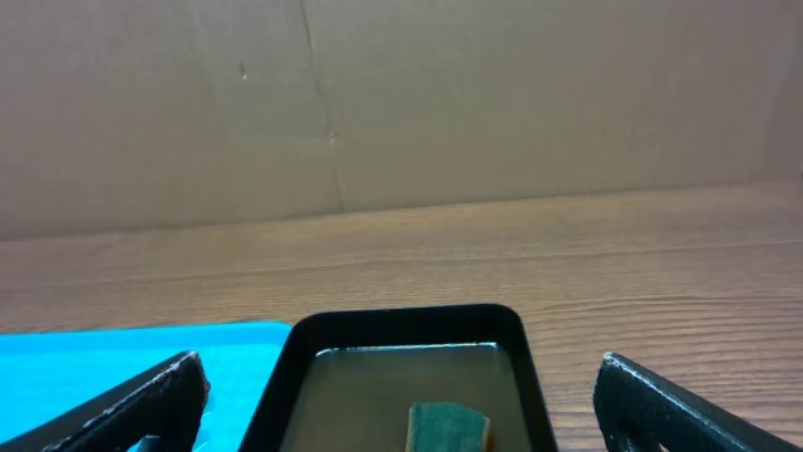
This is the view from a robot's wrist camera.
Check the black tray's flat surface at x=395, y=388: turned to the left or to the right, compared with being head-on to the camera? left
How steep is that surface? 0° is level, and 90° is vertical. 1 degree
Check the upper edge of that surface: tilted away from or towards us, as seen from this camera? away
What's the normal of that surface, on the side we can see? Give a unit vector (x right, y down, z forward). (-0.12, -0.89, -0.44)
